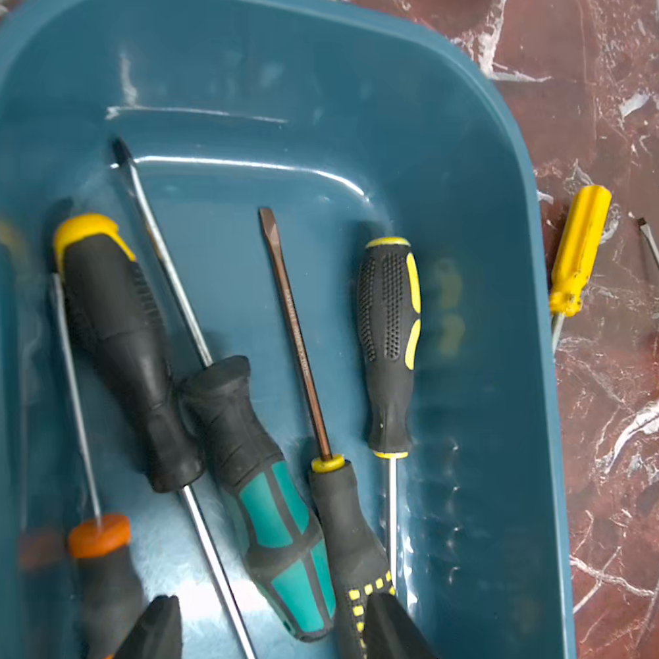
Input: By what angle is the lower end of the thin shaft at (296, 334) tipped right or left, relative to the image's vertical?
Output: right by 14°
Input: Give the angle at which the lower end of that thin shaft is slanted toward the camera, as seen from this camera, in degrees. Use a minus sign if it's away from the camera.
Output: 4
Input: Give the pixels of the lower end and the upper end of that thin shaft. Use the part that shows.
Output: (327, 459) and (264, 206)
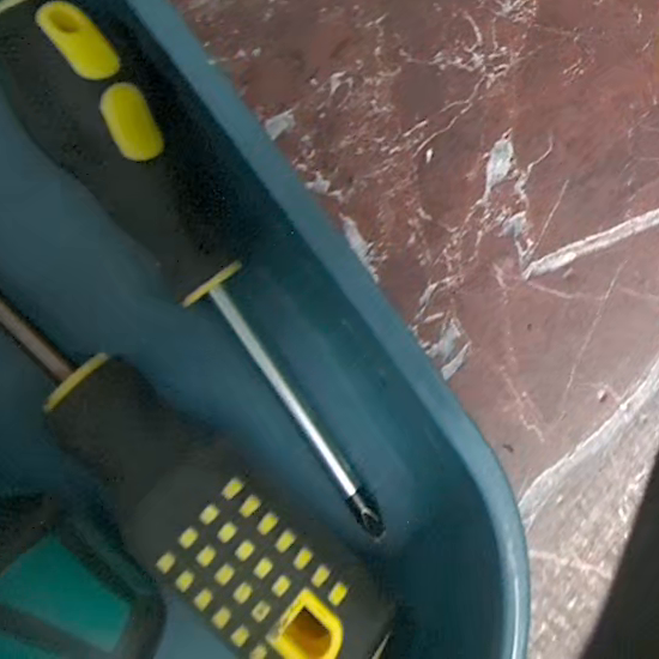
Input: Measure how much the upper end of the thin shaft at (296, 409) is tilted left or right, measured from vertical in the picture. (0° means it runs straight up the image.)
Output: left by 34°
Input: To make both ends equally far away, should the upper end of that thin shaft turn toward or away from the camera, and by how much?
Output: turn it away from the camera by 6°
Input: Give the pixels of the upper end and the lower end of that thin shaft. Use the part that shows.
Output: (213, 287) and (381, 534)
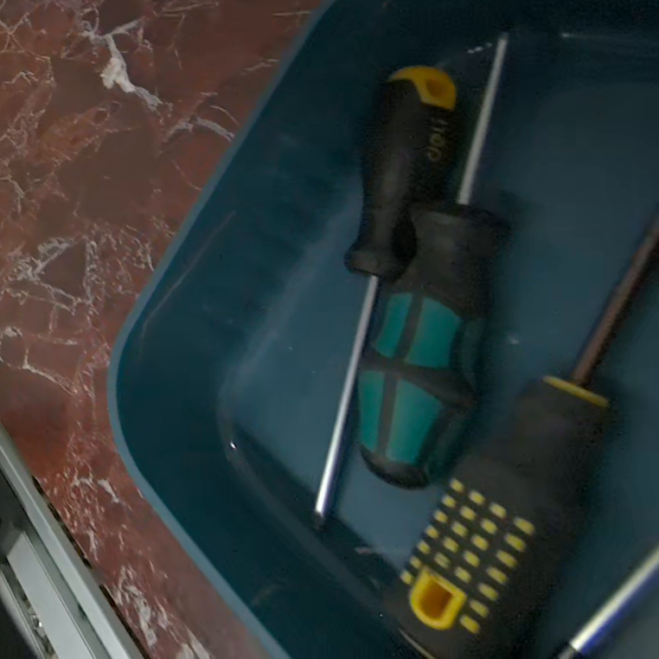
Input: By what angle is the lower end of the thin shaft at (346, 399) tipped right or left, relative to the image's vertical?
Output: left by 13°
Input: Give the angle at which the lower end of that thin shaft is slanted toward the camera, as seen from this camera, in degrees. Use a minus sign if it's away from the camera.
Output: 1
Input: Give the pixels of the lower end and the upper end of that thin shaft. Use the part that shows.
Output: (317, 528) and (374, 276)
